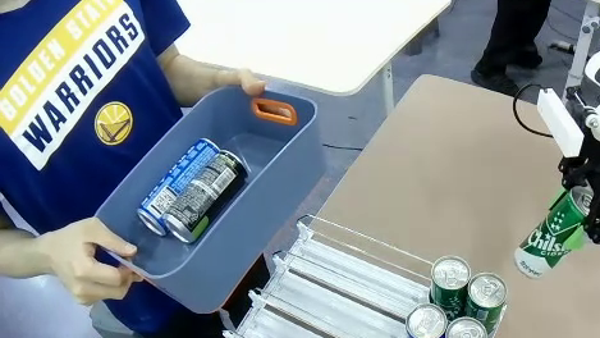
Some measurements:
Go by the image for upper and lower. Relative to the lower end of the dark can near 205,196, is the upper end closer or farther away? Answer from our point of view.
Farther away

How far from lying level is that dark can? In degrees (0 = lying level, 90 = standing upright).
0 degrees

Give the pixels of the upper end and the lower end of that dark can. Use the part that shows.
238,158 and 174,234

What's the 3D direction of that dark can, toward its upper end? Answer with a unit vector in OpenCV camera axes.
[0.57, -0.68, 0.46]

